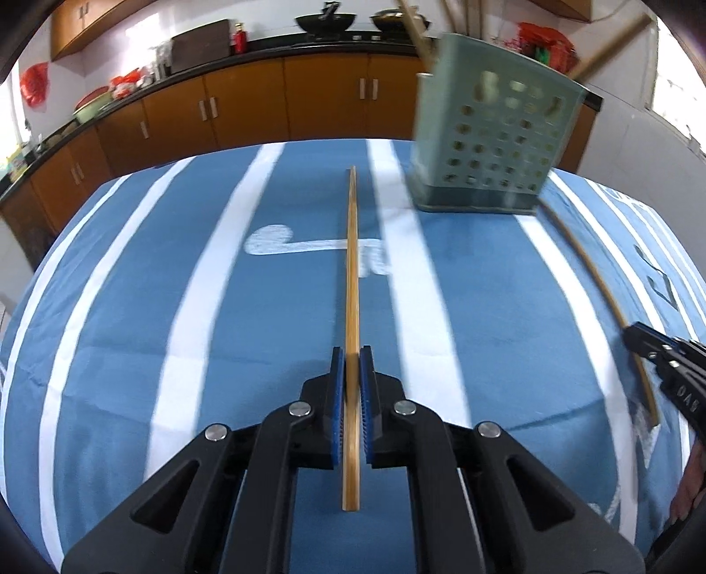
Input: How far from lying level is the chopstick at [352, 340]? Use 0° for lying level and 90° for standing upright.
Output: 2°
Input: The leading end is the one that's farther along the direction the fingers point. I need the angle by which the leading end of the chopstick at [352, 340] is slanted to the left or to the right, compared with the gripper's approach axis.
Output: 0°
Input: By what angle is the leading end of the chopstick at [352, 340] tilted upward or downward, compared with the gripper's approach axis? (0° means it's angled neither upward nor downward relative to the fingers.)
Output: 34° up
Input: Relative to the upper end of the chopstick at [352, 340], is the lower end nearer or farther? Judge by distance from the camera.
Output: nearer
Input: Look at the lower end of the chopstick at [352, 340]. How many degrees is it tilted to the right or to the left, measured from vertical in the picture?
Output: 0°
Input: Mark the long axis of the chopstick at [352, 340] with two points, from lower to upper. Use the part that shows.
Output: [351, 511] and [352, 167]
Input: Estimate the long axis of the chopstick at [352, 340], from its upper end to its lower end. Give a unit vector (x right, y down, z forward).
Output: [0.00, 0.76, -0.65]
